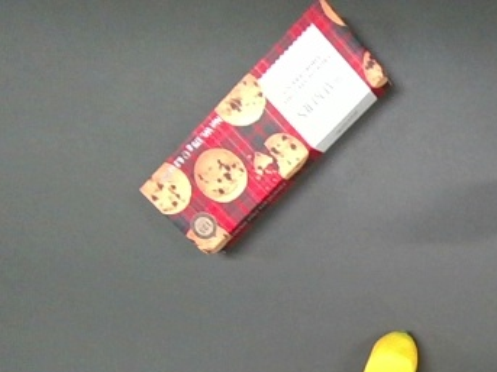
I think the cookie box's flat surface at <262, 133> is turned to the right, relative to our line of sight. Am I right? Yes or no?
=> No.
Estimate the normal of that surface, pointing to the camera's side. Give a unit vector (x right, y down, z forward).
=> [-0.34, -0.02, -0.94]
